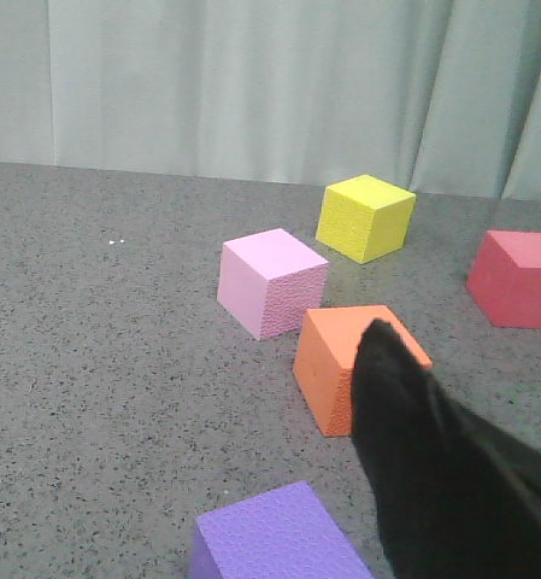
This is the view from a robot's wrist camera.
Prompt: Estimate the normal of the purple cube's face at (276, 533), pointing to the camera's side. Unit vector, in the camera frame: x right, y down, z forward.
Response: [0.13, -0.82, -0.55]

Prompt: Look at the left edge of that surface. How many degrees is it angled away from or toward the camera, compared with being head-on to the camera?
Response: 10 deg toward

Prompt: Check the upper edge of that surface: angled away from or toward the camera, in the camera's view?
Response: away

